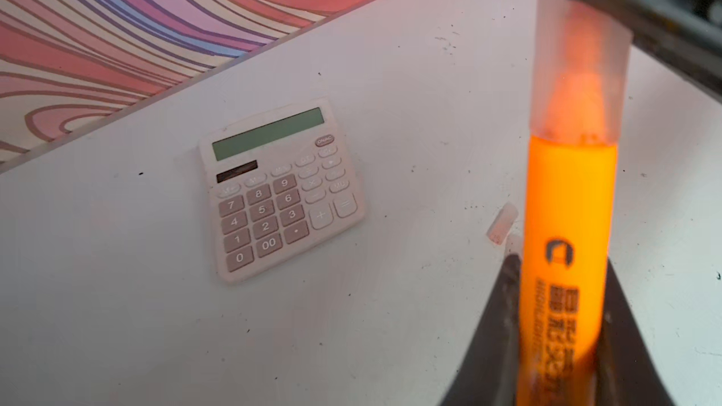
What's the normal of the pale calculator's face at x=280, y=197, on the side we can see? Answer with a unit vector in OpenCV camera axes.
[-0.17, -0.41, -0.89]
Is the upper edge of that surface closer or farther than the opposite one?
Farther.
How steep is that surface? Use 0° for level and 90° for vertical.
8 deg.
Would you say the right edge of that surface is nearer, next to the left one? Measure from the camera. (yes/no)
Yes.
